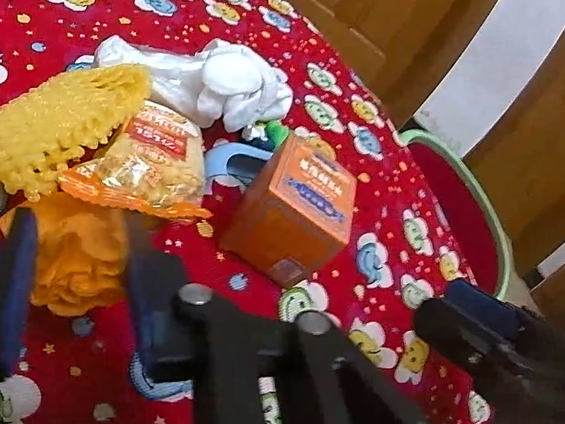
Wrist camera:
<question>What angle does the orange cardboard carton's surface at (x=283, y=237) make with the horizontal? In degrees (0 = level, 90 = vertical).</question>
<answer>85 degrees</answer>
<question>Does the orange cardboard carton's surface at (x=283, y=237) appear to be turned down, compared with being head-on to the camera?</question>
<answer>yes</answer>
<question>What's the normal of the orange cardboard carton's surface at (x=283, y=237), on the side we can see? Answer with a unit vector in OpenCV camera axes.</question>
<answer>[-0.18, 0.62, -0.76]</answer>
